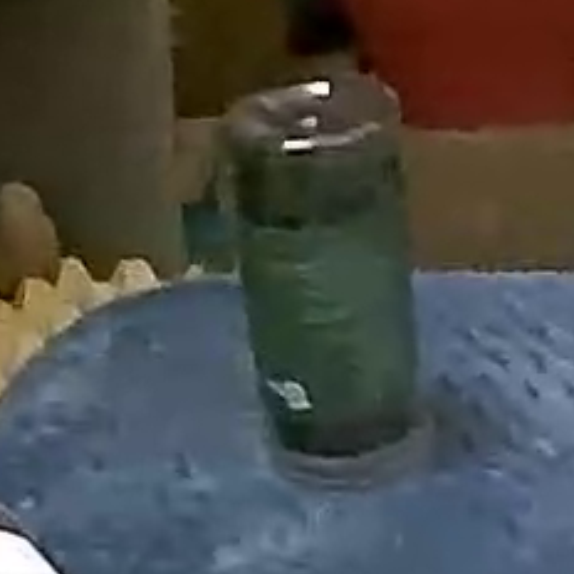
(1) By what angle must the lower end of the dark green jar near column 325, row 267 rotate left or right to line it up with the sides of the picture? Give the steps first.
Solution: Ends: lower column 351, row 460; upper column 302, row 74
Result: turn it left by 7 deg
